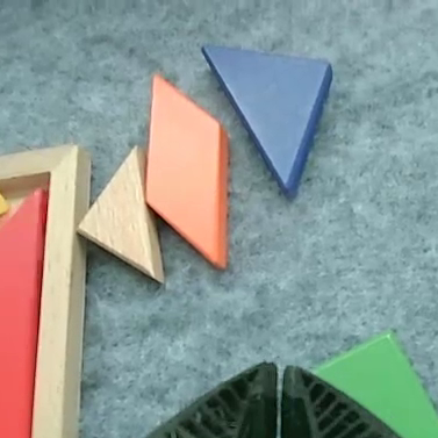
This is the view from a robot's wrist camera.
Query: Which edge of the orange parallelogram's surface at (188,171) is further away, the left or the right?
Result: left
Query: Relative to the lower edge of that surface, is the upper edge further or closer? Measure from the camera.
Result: further
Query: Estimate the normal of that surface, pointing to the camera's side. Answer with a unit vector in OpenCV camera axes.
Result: (-0.30, -0.40, -0.87)
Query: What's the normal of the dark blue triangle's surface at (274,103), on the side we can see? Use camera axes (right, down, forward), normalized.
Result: (-0.30, -0.39, -0.87)
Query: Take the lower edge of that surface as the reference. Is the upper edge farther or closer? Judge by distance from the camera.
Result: farther
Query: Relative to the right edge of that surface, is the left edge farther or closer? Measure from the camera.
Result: farther
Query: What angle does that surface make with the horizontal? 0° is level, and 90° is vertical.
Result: 1 degree
